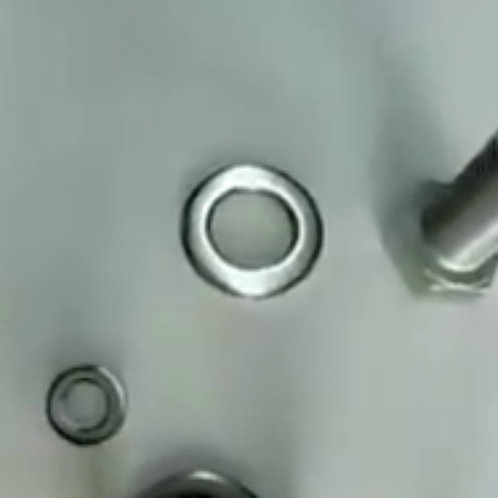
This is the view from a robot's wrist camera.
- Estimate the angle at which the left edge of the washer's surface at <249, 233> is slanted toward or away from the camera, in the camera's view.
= 7 degrees toward the camera
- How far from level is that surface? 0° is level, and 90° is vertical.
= 0 degrees
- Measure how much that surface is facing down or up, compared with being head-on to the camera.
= 21 degrees up
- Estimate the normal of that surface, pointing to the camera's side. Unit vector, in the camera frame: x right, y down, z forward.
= x=0.11, y=-0.34, z=-0.94
